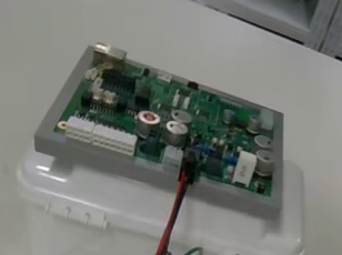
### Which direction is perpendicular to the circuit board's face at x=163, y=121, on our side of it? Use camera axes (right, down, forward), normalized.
[0.18, -0.85, -0.50]

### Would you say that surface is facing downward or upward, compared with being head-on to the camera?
up

